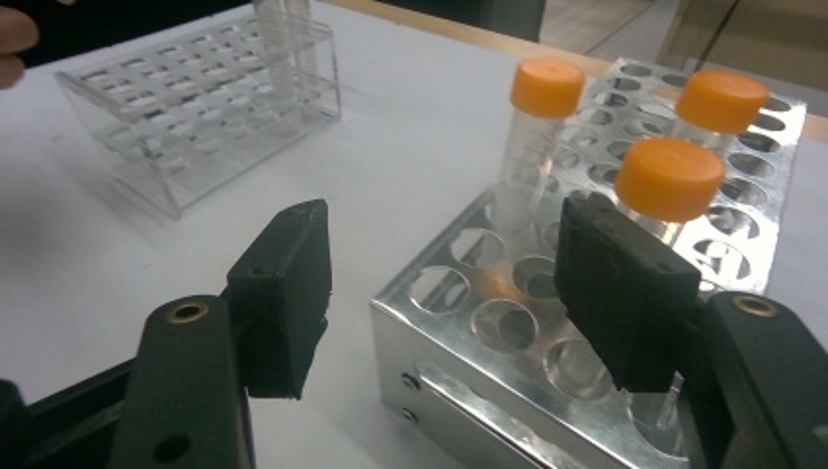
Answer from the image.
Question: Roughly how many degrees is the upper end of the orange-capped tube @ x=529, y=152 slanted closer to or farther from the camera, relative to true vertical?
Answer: Farther from the camera by 1 degree.

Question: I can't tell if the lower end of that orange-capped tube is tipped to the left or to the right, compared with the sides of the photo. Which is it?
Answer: To the left.

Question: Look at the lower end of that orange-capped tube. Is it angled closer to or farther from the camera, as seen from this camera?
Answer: Farther from the camera.

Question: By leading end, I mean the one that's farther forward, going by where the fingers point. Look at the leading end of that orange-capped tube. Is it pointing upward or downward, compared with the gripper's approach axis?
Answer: Downward.

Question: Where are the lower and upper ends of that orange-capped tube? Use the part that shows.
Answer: x=506, y=237 and x=554, y=59

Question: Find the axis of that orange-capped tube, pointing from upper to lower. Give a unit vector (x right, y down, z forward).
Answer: x=-0.04, y=0.71, z=0.70

